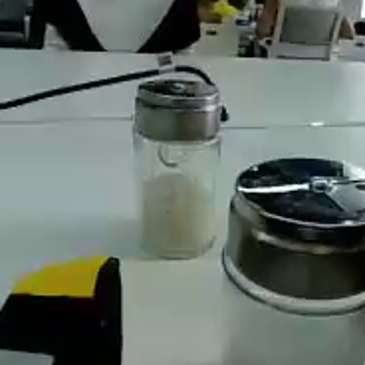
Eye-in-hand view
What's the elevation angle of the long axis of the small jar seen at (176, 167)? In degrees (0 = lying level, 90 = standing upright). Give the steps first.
Ends: lower (177, 257); upper (179, 77)
Axis, upper to lower (right, down, forward): [-0.02, 0.92, 0.38]
Up: [0.03, -0.91, -0.41]
Result: 88°
